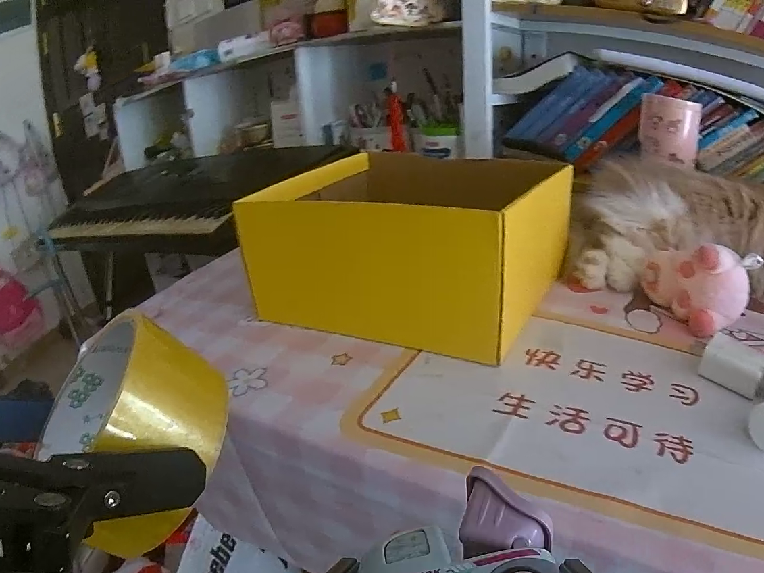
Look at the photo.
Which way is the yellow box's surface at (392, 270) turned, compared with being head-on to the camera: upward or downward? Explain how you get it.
Normal (right, down, forward): [-0.50, 0.41, -0.76]
Result: downward
